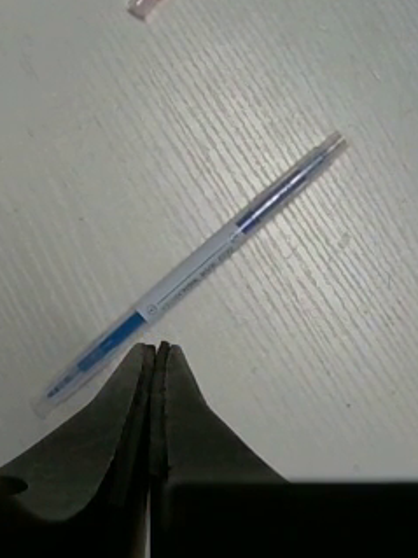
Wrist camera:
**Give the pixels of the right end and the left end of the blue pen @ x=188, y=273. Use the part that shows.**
x=341, y=137 and x=36, y=409

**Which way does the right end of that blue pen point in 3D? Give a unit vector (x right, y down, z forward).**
(0.75, -0.66, 0.02)

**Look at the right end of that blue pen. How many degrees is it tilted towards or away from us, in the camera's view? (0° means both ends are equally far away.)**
0 deg

